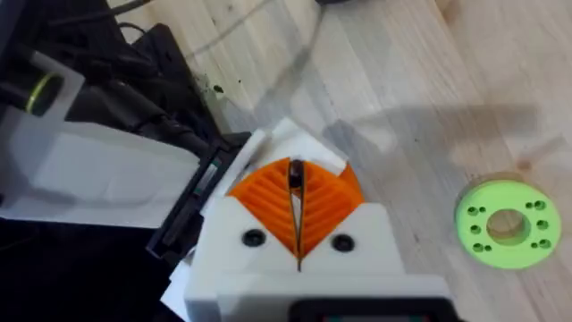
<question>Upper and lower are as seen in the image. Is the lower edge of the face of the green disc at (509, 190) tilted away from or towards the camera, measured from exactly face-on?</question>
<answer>away</answer>
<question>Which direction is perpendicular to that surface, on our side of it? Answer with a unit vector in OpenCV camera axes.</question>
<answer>(-0.31, 0.12, -0.94)</answer>
